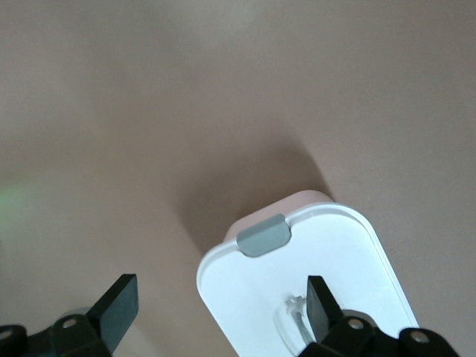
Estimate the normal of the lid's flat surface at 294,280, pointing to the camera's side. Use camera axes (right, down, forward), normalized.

x=-0.08, y=0.29, z=-0.95

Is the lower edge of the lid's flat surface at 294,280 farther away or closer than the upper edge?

farther away

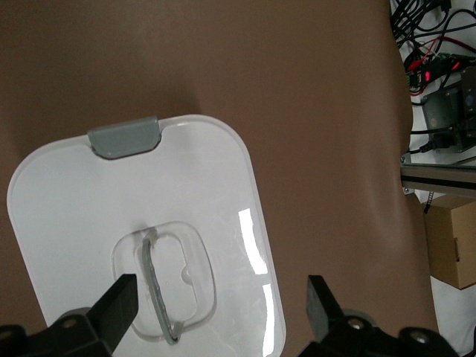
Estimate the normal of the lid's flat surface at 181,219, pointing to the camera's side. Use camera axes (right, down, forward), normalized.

x=0.27, y=0.10, z=-0.96

